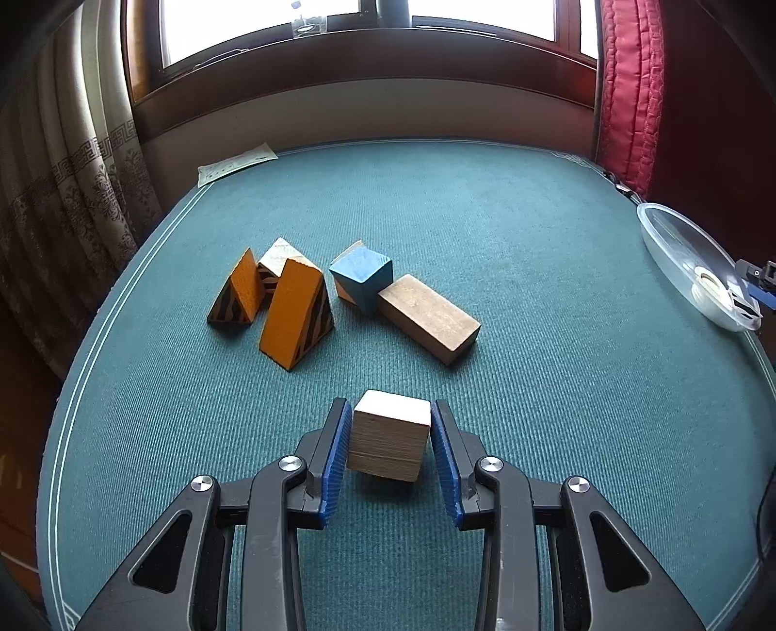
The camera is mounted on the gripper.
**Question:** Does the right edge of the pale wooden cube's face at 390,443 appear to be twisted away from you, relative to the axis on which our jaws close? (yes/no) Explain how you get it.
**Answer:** Normal (right, down, forward): x=-0.16, y=0.15, z=-0.98
Line between the fingertips: x=1.00, y=0.01, z=0.01
Result: No

